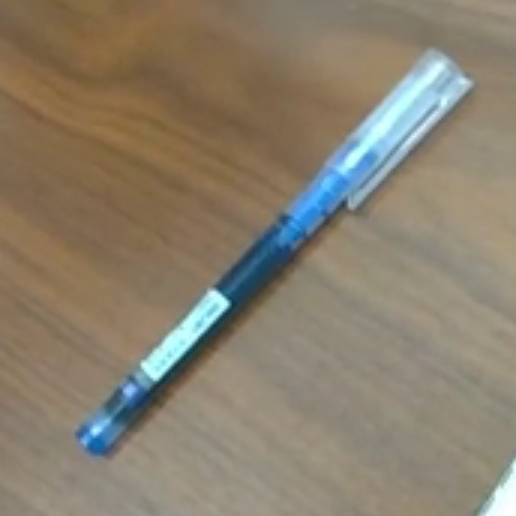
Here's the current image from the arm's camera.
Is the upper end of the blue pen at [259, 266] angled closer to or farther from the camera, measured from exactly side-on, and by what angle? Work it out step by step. Ends: upper [455, 65]; lower [82, 445]
Axis, lower to upper (right, down, forward): [0.68, -0.73, 0.06]
Result: Farther from the camera by 3°
